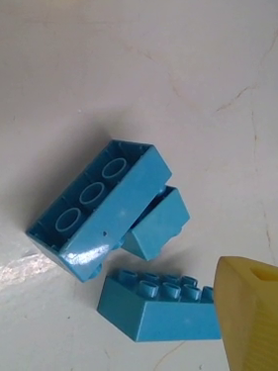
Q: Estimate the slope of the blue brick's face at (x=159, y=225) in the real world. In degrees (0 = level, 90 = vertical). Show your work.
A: Normal (right, down, forward): x=0.64, y=0.18, z=-0.75
Up: x=0.63, y=0.17, z=-0.76
Result: 1°.
